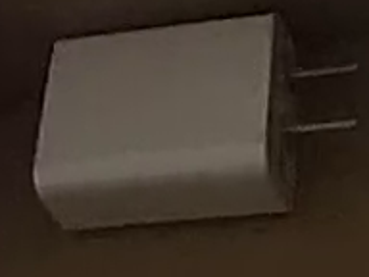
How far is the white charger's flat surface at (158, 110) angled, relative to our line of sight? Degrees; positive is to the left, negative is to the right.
22
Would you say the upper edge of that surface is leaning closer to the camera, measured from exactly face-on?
no
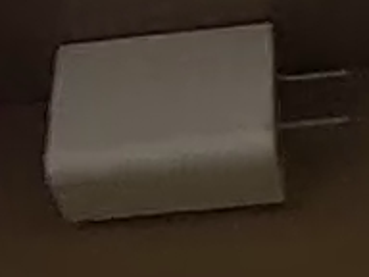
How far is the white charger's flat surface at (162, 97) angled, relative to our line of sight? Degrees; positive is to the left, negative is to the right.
15
